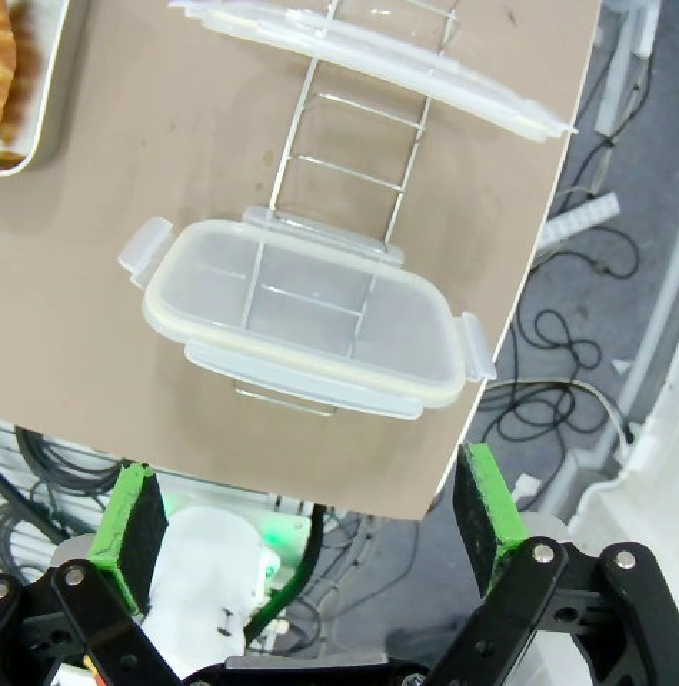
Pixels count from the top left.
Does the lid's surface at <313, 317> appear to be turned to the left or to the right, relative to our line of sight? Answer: right
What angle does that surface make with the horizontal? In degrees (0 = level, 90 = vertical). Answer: 75°
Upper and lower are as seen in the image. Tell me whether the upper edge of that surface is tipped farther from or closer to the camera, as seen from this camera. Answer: farther
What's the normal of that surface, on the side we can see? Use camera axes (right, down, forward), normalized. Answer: [0.30, -0.80, -0.53]
